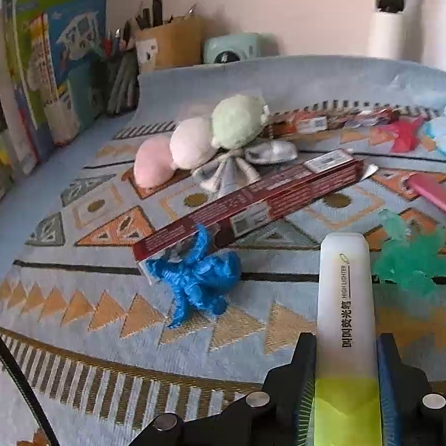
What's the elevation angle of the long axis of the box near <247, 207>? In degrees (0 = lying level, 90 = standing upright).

2 degrees

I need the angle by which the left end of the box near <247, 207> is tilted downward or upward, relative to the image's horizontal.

downward by 23 degrees

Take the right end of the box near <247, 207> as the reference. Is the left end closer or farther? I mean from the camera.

closer

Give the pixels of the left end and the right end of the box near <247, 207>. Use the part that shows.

<135, 260> and <364, 163>

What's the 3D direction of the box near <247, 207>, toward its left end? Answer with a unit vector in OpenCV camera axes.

(-0.90, 0.39, -0.21)

